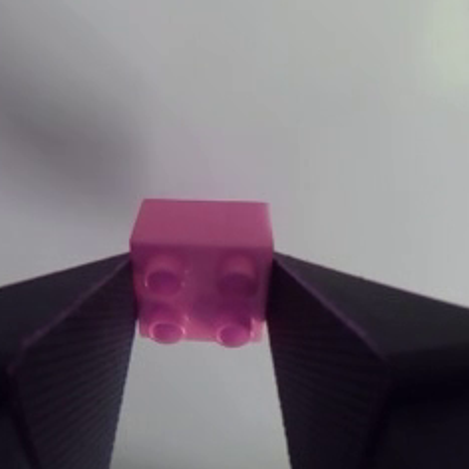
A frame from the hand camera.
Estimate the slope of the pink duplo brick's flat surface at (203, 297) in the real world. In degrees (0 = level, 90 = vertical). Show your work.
Normal (right, down, forward): [0.02, 0.41, -0.91]
Up: [0.01, 0.45, -0.89]
Result: 3°.
